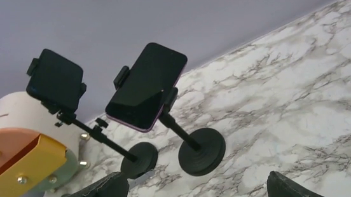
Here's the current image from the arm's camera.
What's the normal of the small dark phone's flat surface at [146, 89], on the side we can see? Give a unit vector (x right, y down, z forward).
[0.03, -0.51, -0.86]
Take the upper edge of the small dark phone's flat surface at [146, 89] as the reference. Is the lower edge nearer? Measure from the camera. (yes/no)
yes
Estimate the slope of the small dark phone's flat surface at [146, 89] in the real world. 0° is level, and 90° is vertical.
40°
